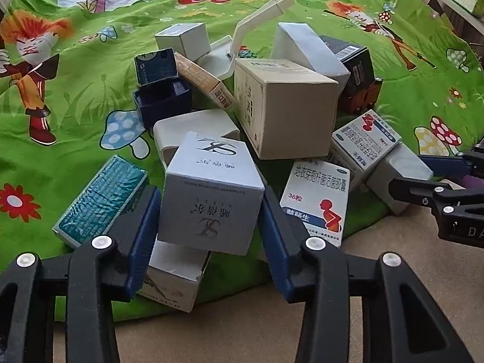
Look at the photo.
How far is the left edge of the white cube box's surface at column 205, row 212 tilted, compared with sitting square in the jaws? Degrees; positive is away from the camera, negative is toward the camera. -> 7
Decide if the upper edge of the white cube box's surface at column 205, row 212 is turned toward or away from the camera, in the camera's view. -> toward the camera
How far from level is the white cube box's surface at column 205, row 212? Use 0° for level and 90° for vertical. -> 48 deg
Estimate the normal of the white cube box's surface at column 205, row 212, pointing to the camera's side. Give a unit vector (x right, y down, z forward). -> (0.02, 0.31, -0.95)
